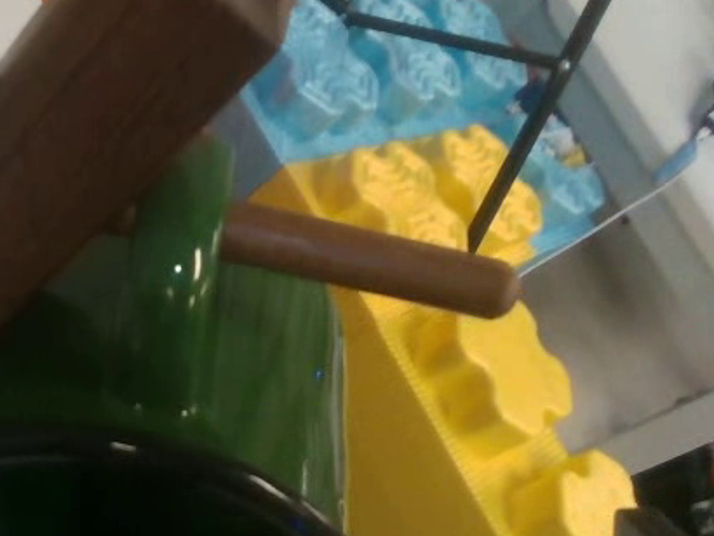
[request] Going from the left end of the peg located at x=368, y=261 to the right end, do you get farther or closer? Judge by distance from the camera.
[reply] Farther.
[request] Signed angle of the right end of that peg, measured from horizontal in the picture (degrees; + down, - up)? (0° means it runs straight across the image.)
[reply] 12
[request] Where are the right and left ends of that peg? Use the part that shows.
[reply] x=517, y=294 and x=225, y=230
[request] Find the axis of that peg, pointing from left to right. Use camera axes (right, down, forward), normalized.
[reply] x=0.96, y=0.23, z=0.15
